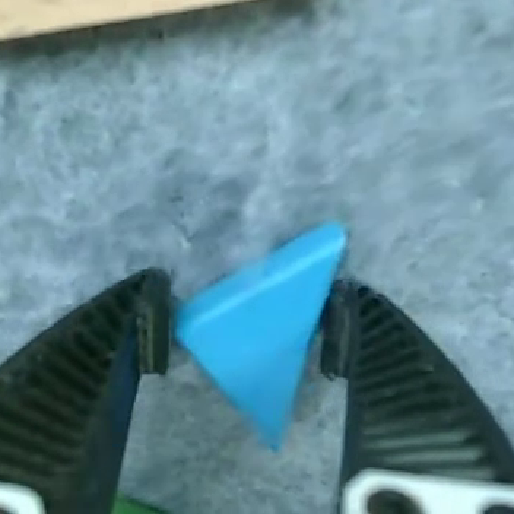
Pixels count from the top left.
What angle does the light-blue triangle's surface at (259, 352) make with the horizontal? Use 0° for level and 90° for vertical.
6 degrees
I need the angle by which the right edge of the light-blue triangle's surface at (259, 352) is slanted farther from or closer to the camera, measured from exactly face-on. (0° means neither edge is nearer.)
farther from the camera by 5 degrees
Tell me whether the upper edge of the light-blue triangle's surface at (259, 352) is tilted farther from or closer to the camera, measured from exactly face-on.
closer to the camera
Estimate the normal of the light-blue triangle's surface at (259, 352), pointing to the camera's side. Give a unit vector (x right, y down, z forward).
x=0.08, y=0.43, z=-0.90
